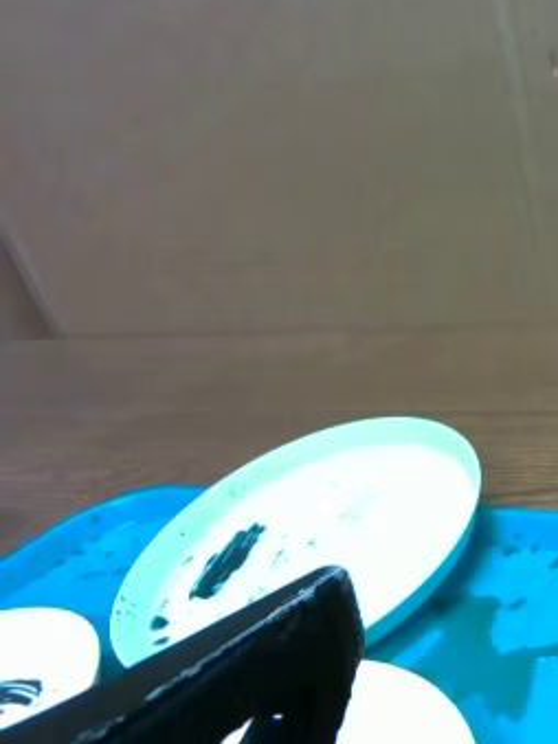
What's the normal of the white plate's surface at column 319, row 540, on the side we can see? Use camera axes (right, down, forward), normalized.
[-0.40, -0.83, -0.40]
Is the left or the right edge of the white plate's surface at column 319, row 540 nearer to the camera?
right
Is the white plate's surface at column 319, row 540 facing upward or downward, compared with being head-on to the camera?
up
